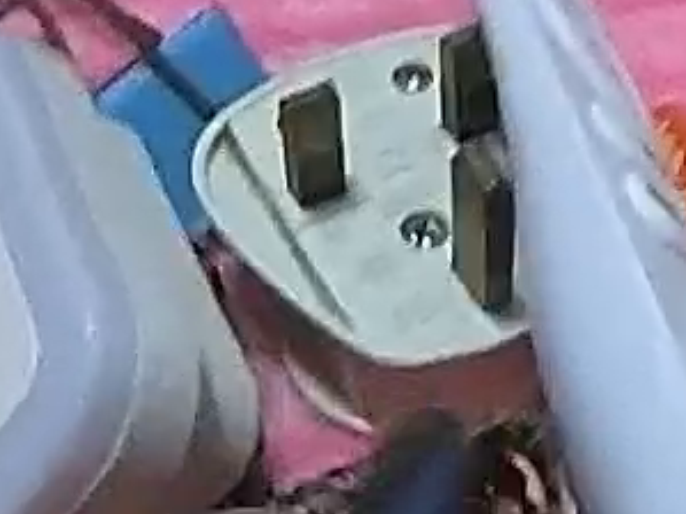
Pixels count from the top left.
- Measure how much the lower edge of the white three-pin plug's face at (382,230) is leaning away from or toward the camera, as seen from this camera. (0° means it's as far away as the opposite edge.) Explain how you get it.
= Normal (right, down, forward): (-0.08, -0.57, -0.82)
Result: Toward the camera by 36°.
